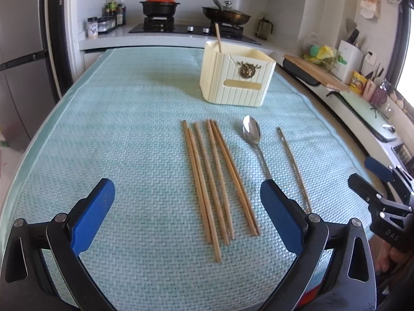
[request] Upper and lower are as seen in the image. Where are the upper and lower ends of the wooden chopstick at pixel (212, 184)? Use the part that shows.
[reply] (195, 122) and (227, 245)
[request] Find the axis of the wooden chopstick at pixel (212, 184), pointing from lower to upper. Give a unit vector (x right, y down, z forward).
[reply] [-0.21, -0.74, 0.64]
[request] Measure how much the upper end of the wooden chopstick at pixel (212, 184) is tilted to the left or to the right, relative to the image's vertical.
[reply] 14 degrees left.
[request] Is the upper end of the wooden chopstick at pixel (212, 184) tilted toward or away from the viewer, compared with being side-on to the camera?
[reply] Away.
